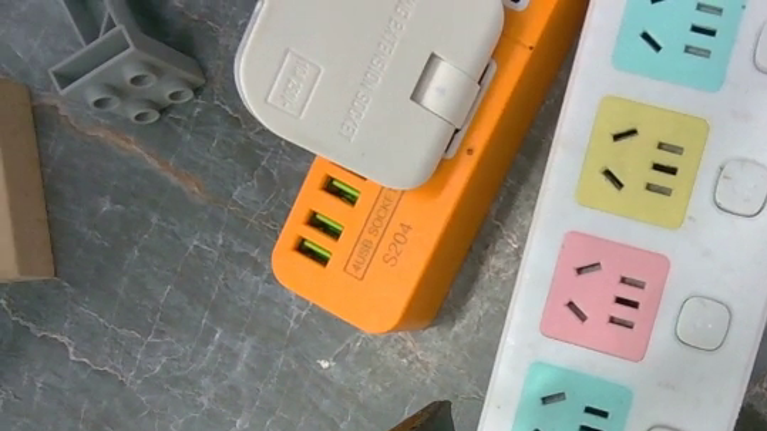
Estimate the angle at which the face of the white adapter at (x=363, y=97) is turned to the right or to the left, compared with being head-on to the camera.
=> Right by 13°
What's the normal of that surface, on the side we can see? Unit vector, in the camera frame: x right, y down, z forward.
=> [0.24, 0.26, -0.94]
